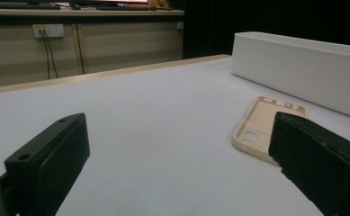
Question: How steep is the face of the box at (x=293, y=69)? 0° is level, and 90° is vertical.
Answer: 86 degrees

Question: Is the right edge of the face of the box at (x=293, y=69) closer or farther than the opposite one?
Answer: closer

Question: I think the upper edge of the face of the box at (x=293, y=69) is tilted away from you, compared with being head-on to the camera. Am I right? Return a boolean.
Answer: false

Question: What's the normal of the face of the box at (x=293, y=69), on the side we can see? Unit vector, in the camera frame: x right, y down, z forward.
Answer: x=-0.78, y=0.33, z=-0.54

